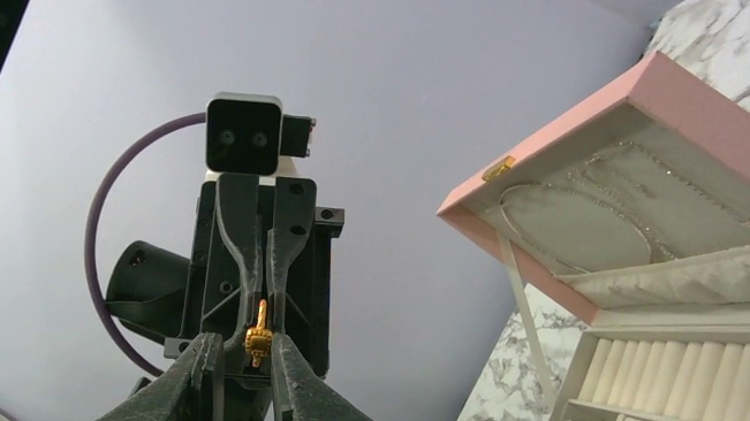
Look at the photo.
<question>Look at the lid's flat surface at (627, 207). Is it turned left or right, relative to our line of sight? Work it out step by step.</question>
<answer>Normal (right, down, forward): [-0.54, 0.78, -0.33]
Result: Left</answer>
